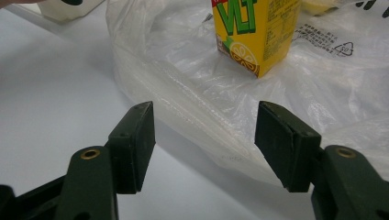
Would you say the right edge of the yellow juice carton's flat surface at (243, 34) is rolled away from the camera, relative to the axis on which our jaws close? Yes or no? no
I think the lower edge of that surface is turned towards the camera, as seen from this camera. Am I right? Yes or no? no
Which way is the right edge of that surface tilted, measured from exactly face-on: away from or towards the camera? towards the camera
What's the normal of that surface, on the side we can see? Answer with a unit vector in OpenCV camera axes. x=-0.78, y=0.59, z=-0.19
